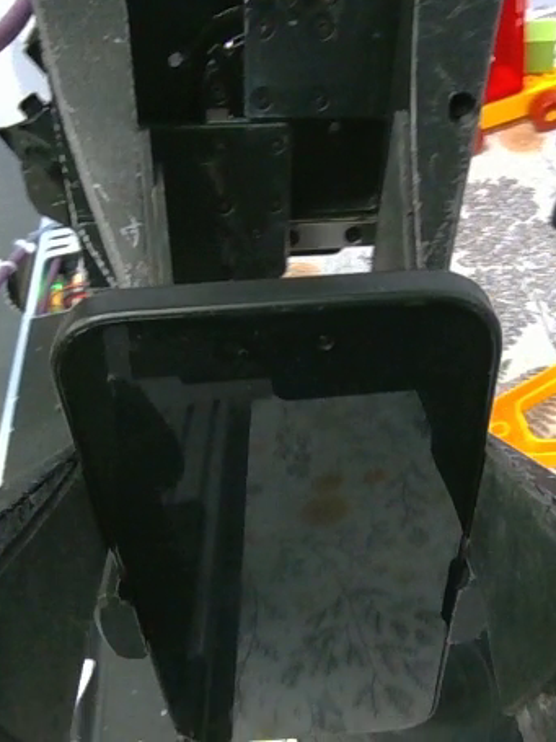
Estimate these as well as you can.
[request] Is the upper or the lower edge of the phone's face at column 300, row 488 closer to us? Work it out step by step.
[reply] Normal (right, down, forward): [0.06, 0.48, -0.87]
Result: Upper.
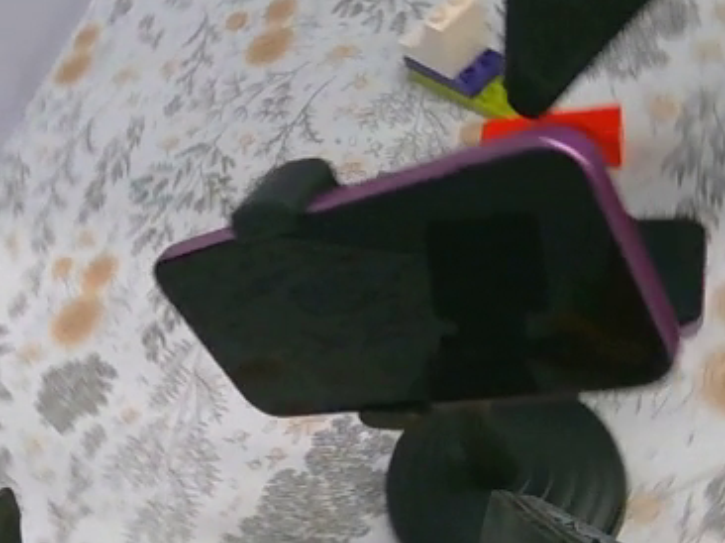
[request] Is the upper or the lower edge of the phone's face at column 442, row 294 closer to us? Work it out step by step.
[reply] Normal (right, down, forward): [-0.41, 0.62, -0.67]
Result: Upper.
